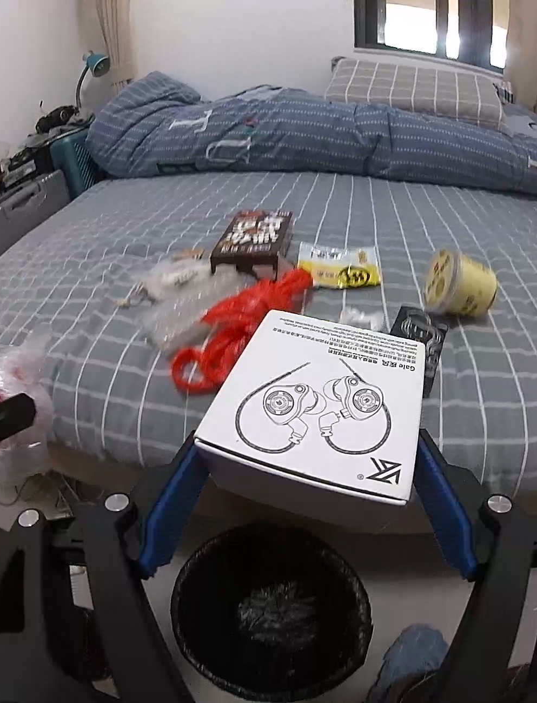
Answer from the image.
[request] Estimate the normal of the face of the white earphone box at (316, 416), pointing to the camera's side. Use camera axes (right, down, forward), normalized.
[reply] x=-0.06, y=-0.67, z=-0.74
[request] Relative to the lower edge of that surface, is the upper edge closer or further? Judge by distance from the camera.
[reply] Further
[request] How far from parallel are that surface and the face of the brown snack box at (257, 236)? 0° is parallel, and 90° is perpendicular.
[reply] 2°
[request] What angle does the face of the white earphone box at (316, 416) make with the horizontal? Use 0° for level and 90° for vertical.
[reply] 4°
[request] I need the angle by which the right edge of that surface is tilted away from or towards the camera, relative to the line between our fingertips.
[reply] 2° away from the camera
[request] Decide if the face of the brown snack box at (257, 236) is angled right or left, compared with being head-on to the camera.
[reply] Left
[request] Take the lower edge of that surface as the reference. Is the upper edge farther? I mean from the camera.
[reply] Yes
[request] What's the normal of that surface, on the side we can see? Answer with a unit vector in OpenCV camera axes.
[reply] x=-0.08, y=-0.69, z=-0.72
